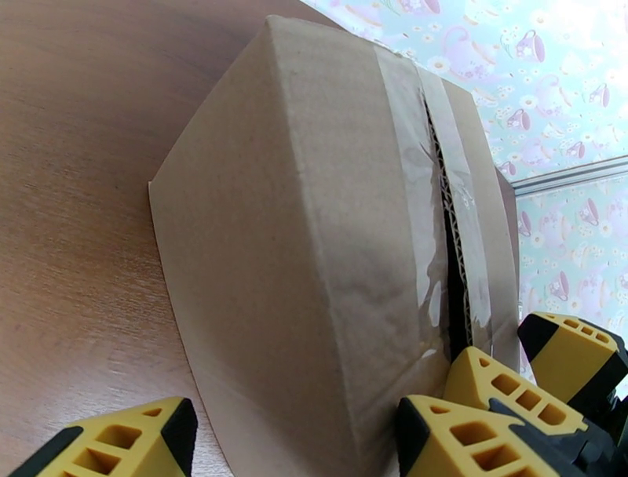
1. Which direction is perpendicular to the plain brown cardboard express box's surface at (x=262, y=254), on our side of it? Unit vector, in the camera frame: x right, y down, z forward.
[-0.75, 0.15, -0.64]
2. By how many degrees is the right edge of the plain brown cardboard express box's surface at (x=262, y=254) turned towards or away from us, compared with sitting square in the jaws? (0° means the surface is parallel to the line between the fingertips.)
52 deg towards us
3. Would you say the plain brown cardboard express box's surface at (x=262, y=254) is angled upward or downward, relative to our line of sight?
Downward
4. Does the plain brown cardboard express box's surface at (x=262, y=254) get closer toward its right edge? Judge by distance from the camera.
Yes
